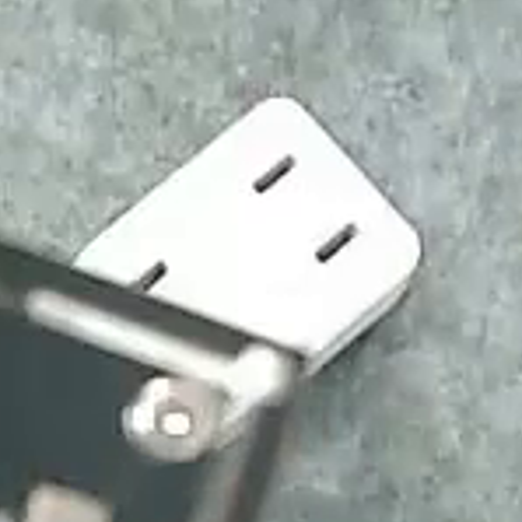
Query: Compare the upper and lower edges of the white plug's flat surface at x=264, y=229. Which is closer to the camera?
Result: The lower edge.
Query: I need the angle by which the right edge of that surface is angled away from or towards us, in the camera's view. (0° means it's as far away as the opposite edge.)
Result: 8 degrees away from us.
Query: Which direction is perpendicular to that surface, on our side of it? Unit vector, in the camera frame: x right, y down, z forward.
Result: [0.12, -0.34, -0.93]
